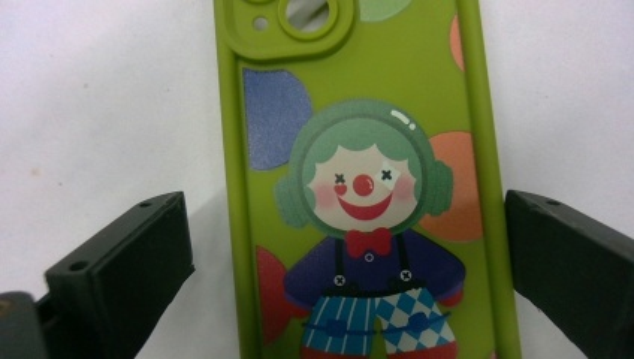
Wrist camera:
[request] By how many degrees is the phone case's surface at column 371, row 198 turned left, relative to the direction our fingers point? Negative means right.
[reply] 3
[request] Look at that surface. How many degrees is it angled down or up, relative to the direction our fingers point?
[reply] 21° up
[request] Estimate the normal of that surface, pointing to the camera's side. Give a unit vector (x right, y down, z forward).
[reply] x=-0.05, y=-0.05, z=-1.00
